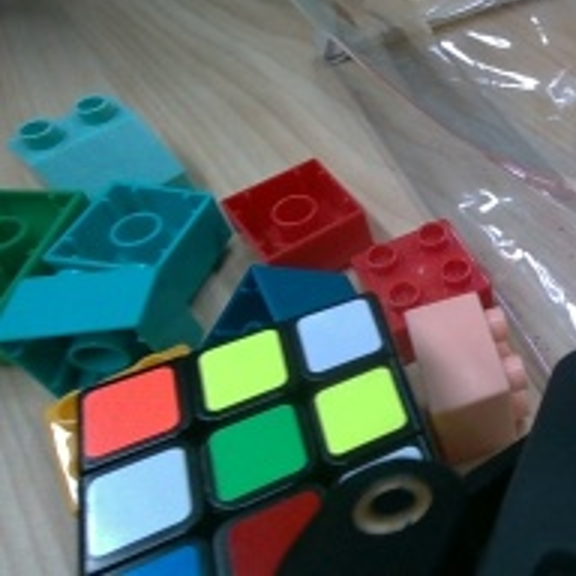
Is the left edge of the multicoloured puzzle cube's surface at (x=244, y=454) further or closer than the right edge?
Further.
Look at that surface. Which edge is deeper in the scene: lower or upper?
Upper.
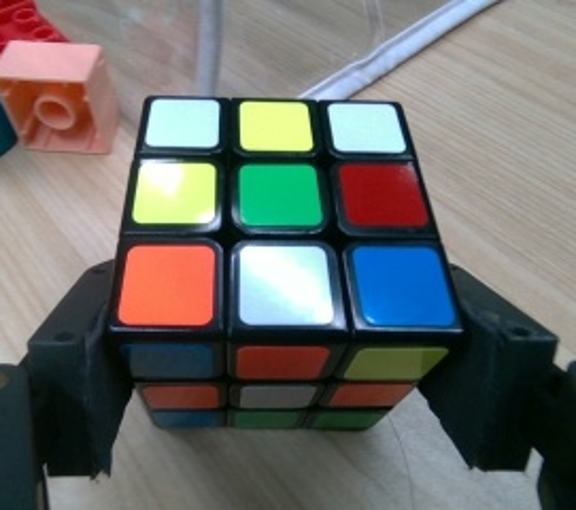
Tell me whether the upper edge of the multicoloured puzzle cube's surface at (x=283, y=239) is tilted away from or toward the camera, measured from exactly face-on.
Away.
